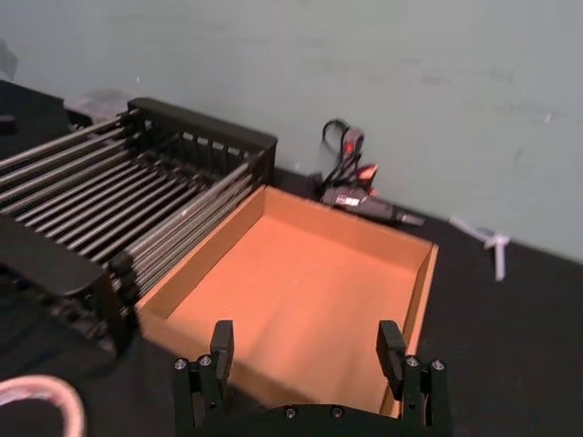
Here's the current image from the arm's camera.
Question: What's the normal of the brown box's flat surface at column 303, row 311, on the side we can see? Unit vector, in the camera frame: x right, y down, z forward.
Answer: [0.09, -0.79, -0.61]

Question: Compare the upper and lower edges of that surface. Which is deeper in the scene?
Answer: Upper

